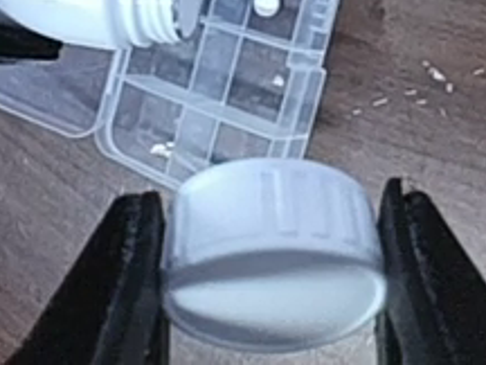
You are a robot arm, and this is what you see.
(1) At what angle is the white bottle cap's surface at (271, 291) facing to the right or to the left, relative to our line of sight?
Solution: To the right by 4 deg.
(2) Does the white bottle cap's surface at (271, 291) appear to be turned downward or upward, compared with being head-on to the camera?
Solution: Downward.
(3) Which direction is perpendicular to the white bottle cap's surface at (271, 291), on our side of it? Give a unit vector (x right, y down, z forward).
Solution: (0.01, 0.73, -0.68)
